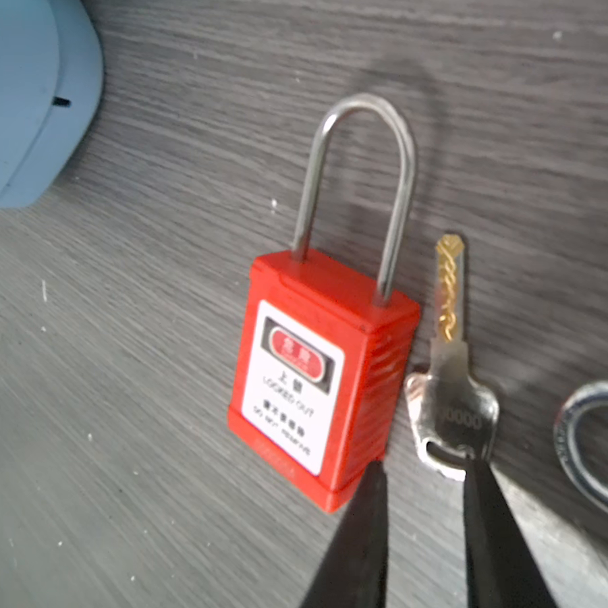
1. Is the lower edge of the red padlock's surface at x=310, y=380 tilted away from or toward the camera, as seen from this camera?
Away from the camera
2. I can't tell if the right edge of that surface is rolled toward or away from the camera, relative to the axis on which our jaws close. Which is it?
Toward the camera
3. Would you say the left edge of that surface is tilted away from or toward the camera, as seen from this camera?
Away from the camera
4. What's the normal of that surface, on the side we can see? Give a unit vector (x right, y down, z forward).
(-0.70, 0.20, -0.68)
